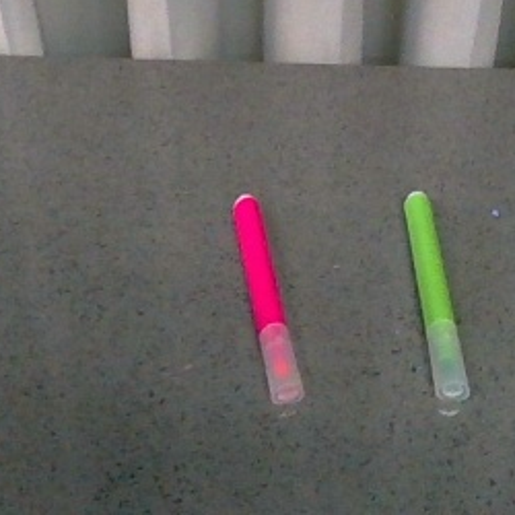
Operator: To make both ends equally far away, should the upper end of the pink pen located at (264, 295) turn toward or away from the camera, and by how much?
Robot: turn it toward the camera by 41 deg
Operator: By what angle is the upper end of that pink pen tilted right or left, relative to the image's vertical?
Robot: left by 13 deg
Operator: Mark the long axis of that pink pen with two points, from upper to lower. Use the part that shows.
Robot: (241, 195) and (289, 403)
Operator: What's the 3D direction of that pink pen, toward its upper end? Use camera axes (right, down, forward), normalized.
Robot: (-0.17, -0.71, 0.68)
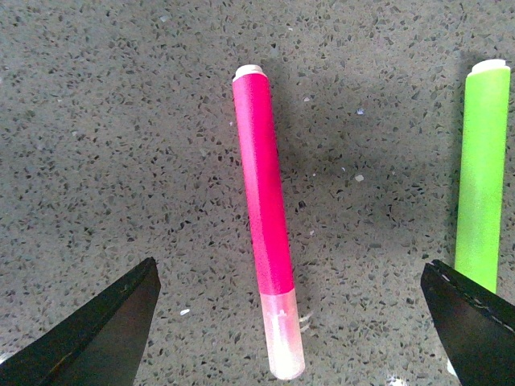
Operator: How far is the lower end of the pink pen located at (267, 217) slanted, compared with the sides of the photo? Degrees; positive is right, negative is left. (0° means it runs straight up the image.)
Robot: 7
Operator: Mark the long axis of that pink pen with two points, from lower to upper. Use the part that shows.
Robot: (287, 379) and (249, 65)
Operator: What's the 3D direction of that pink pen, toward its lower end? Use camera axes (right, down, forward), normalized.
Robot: (0.12, 0.99, -0.02)
